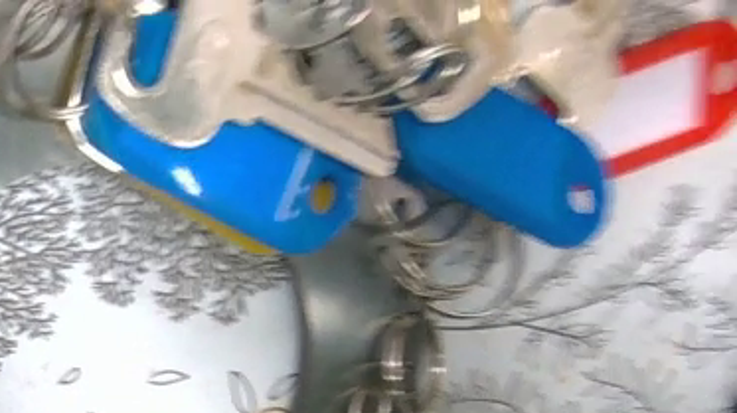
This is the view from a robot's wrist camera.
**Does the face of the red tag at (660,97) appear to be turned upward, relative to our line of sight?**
no

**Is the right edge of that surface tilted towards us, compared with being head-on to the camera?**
no

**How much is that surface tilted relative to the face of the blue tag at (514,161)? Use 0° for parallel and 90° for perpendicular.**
22°

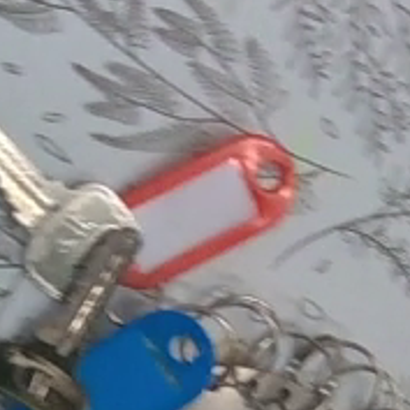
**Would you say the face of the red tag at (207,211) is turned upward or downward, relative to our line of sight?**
downward

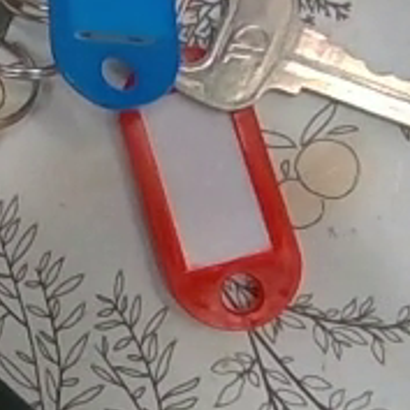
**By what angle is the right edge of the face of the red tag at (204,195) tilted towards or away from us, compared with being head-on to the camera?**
0°

